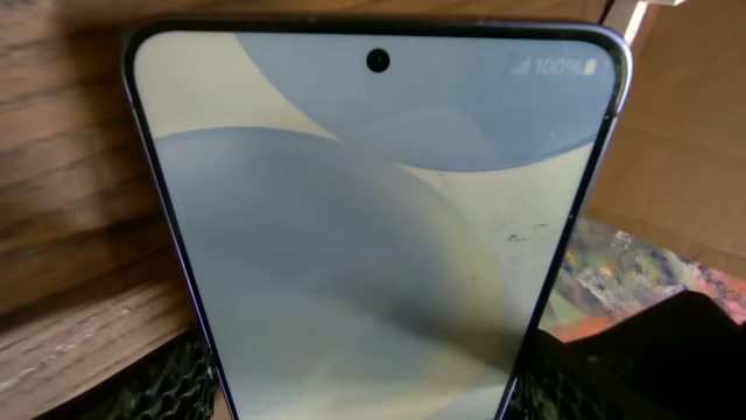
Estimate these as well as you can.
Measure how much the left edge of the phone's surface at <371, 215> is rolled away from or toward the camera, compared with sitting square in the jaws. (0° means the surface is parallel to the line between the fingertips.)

1 degree toward the camera

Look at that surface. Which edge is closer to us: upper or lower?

the upper edge

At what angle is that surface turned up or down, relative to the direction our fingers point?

3 degrees down

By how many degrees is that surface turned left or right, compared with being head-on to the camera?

0 degrees

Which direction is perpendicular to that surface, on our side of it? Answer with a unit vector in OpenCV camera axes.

x=0.00, y=0.49, z=-0.87

